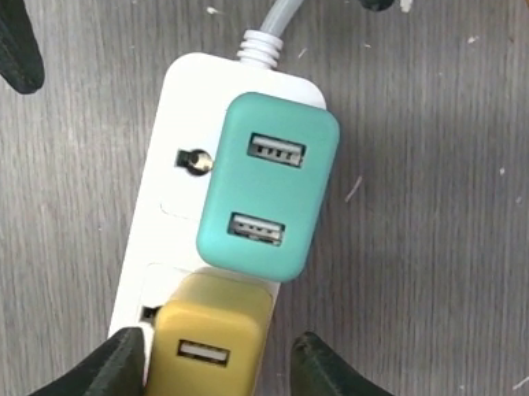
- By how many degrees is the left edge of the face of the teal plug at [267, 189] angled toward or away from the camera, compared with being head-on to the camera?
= 0 deg.
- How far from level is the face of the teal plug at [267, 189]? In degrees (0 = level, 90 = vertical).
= 2 deg.
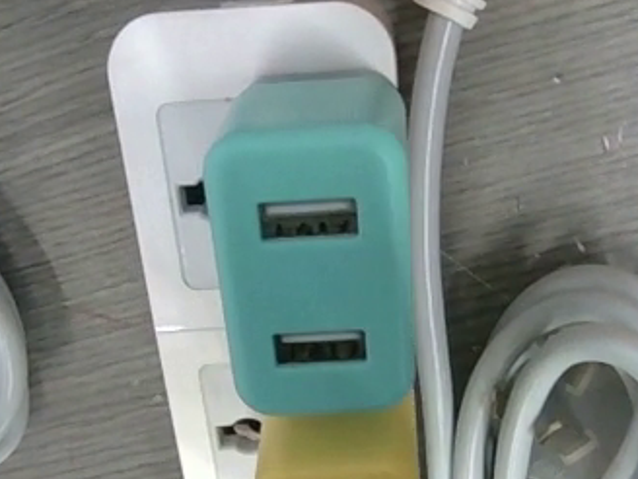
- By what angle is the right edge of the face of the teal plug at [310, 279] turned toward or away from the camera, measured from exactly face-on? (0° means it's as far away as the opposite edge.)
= 3 deg toward.
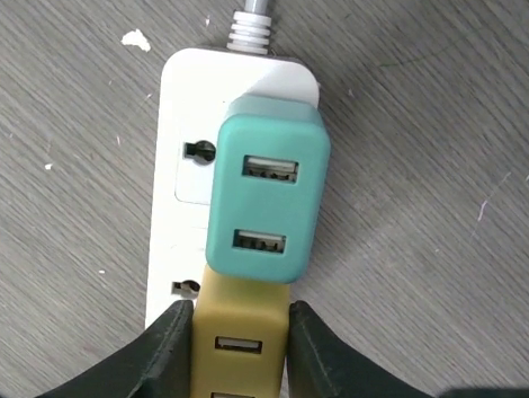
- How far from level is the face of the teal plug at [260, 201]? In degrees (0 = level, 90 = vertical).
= 5 deg.
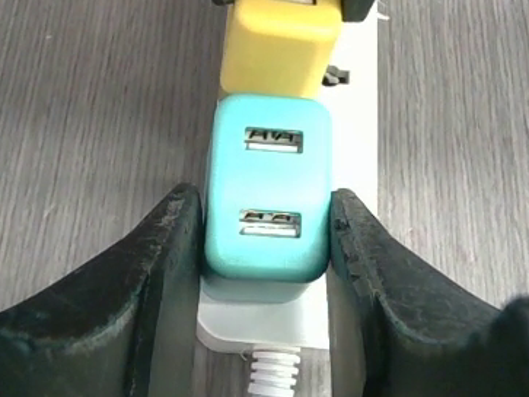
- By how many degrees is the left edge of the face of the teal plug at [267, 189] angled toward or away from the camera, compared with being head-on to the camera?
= 6 deg toward.
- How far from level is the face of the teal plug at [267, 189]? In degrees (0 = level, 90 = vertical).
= 6 deg.
